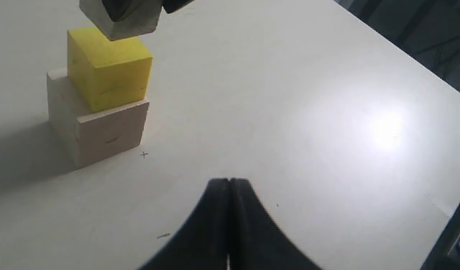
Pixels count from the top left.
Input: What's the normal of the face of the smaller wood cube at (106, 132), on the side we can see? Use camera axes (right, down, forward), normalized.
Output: (0.62, 0.70, -0.35)
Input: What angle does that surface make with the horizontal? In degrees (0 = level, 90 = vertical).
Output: 90 deg.
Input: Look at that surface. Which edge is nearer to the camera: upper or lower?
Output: Upper.
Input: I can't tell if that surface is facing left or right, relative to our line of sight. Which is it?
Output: Right.
